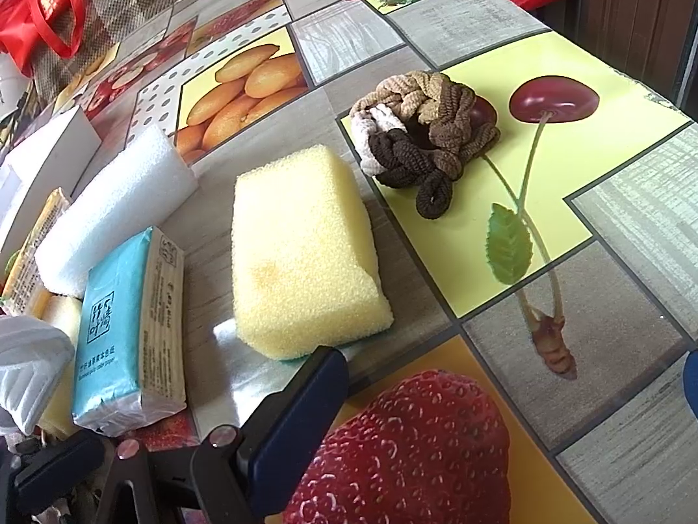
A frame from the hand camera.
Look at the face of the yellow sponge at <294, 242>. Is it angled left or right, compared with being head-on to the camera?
left
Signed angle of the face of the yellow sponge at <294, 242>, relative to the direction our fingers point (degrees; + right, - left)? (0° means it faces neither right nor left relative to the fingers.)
0
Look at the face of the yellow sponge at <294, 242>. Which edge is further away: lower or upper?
upper
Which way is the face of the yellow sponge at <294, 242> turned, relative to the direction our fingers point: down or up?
up
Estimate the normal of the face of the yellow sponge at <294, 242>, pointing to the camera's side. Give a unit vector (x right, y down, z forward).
x=-0.36, y=-0.40, z=-0.84
